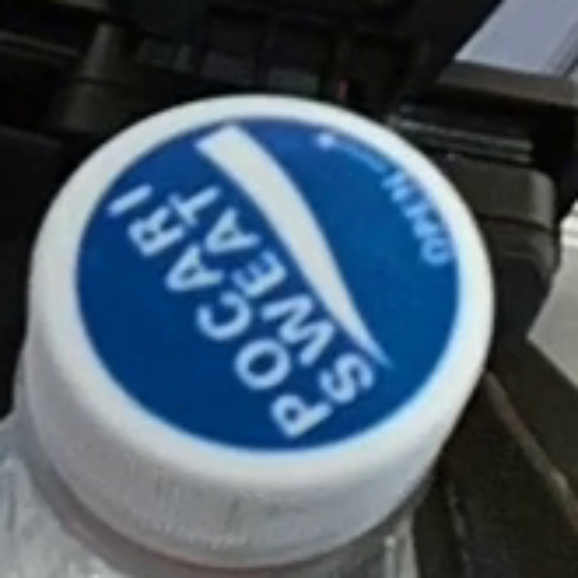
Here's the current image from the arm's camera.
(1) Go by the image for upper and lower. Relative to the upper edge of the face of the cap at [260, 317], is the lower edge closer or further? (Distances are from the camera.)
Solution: closer
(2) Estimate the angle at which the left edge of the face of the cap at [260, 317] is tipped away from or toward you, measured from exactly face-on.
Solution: toward me by 6°
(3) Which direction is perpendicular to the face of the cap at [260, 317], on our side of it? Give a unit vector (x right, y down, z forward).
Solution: [0.13, -0.25, -0.96]
